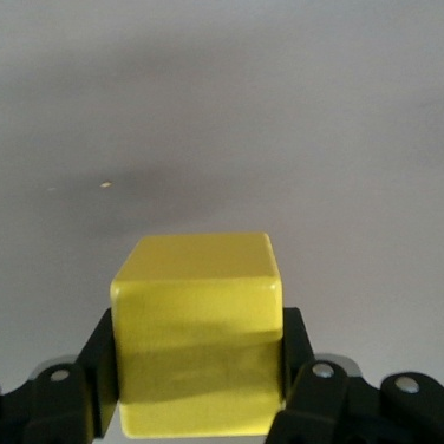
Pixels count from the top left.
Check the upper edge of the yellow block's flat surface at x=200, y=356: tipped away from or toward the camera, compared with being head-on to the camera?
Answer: Toward the camera.
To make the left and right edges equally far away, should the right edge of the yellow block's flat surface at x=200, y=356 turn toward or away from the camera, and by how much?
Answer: Turn it 6 degrees away from the camera.
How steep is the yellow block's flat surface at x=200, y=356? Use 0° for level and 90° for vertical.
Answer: 13 degrees.
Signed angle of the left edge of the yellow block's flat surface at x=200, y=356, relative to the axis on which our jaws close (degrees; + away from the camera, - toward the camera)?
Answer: 2
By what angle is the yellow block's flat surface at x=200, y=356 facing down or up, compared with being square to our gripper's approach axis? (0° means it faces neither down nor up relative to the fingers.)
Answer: 0 degrees.
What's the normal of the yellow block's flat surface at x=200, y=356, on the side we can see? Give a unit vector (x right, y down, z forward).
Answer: (-0.05, 0.24, -0.97)
